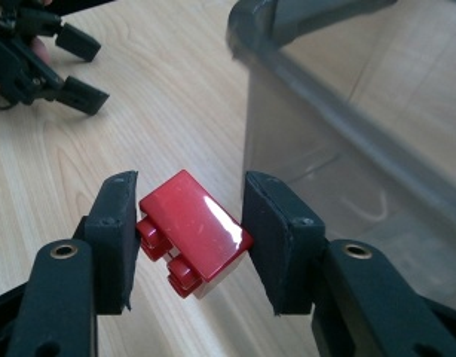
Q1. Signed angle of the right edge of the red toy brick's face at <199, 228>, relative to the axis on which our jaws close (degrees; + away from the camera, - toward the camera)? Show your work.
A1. Normal (right, down, forward): (0.18, -0.53, -0.83)
Line between the fingertips: (0.98, 0.01, 0.20)
Result: 0

